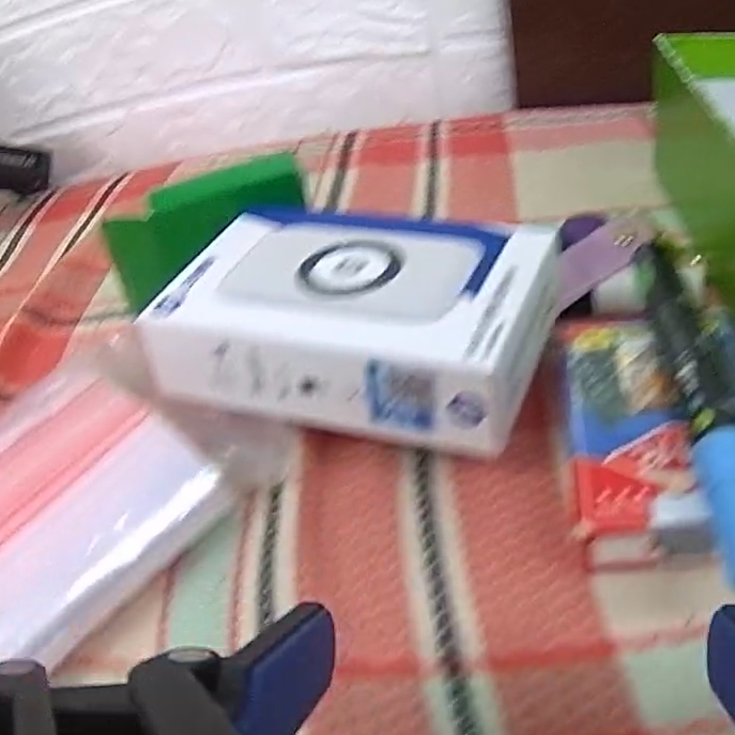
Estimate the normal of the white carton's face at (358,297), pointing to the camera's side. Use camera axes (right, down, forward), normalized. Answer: [-0.13, -0.77, -0.62]
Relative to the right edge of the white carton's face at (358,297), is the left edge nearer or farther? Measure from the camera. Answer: Farther
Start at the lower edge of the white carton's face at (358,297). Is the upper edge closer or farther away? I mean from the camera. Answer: Farther away
